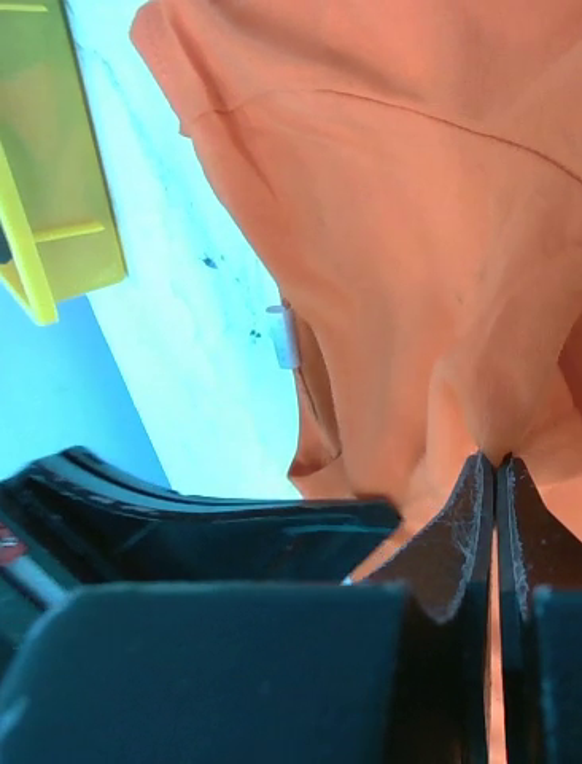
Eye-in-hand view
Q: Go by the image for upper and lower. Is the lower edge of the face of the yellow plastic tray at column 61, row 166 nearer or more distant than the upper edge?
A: more distant
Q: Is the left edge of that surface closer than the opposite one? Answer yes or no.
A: yes
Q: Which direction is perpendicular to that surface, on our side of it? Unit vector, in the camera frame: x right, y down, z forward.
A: x=0.69, y=0.38, z=-0.61
